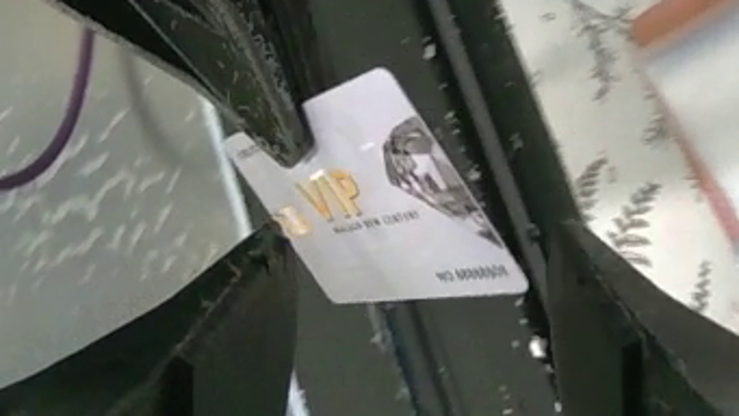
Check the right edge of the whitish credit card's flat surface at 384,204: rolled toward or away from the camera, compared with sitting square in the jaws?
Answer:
toward the camera
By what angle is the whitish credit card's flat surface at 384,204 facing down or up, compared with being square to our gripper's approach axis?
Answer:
13° up
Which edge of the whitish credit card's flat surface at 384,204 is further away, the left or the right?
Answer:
the left edge
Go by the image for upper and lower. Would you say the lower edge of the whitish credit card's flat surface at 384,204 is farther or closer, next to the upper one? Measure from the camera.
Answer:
farther
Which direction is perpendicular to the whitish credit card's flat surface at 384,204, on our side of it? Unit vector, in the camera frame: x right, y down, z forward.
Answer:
[-0.68, 0.52, -0.52]
